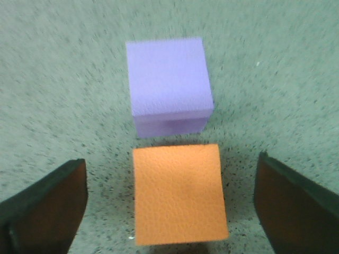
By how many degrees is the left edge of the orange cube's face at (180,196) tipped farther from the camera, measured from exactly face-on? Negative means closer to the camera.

-4

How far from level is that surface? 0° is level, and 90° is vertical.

1 deg

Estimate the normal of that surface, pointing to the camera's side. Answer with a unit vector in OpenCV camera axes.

[0.03, -0.29, -0.96]

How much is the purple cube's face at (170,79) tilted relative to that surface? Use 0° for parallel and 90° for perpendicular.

1 deg

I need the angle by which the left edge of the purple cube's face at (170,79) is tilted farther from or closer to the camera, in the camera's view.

3 deg closer to the camera

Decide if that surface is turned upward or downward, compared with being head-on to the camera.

upward

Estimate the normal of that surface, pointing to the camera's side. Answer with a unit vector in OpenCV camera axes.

[0.04, -0.27, -0.96]

